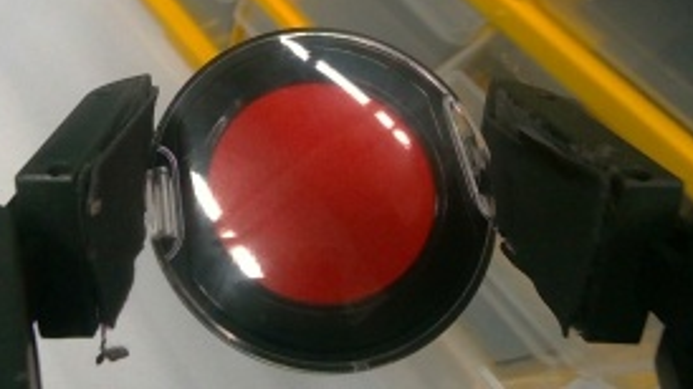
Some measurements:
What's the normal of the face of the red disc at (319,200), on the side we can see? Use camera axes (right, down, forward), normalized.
x=0.10, y=-0.30, z=-0.95
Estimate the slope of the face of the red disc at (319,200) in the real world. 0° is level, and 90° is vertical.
13 degrees
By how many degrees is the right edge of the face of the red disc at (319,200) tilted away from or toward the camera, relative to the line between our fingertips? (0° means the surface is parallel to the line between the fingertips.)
3 degrees toward
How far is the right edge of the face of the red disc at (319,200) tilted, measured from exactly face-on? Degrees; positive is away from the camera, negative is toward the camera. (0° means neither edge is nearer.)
3
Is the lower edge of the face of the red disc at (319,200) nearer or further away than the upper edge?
nearer
